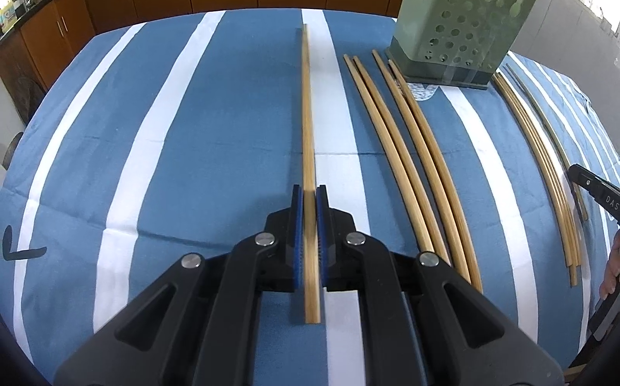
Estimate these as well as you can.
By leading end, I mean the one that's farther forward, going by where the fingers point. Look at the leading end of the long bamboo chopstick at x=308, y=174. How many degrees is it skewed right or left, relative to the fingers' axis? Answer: 2 degrees left
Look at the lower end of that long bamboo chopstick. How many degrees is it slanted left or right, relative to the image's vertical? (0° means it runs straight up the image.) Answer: 2 degrees right
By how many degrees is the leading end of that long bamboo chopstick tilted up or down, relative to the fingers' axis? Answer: 36 degrees up
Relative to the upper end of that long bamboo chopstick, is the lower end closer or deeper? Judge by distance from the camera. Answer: closer
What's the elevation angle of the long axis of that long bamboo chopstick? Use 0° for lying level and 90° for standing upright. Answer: 0 degrees
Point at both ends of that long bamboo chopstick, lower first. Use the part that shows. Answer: x=313, y=323 and x=304, y=24
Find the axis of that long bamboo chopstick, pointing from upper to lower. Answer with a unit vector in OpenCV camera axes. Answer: x=0.03, y=0.91, z=-0.41
